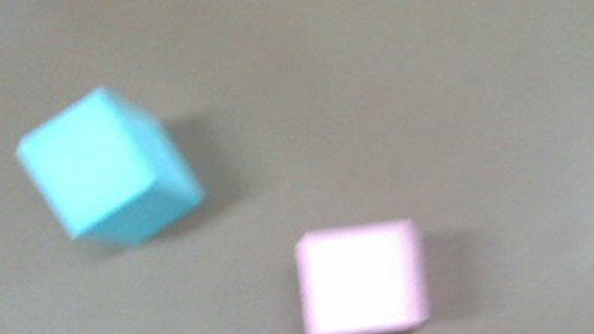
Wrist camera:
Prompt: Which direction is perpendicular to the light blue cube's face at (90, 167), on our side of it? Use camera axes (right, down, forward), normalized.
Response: [-0.24, -0.22, -0.95]

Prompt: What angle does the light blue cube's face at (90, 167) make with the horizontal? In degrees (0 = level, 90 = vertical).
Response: 4 degrees

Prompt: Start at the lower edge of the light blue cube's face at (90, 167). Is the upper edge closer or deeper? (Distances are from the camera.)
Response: deeper

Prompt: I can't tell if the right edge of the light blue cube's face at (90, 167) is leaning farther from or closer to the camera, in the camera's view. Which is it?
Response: closer

